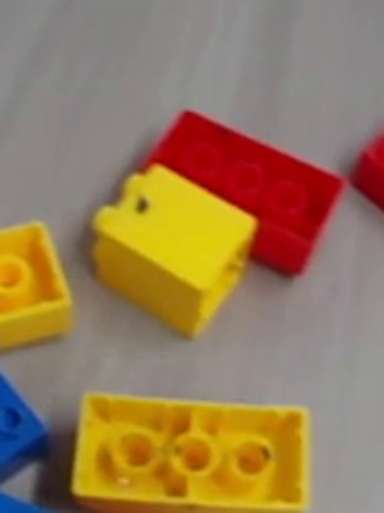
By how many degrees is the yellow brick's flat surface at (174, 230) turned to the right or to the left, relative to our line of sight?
Right by 5°.

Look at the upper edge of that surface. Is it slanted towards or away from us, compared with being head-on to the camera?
Away.

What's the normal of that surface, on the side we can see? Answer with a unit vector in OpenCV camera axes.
(0.09, -0.50, -0.86)

